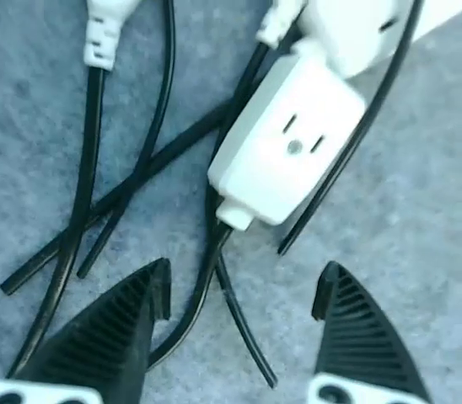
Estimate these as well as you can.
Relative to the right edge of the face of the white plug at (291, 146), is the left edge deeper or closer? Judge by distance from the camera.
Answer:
Closer.
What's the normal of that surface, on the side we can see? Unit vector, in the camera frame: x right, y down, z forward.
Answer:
x=0.30, y=0.32, z=-0.90
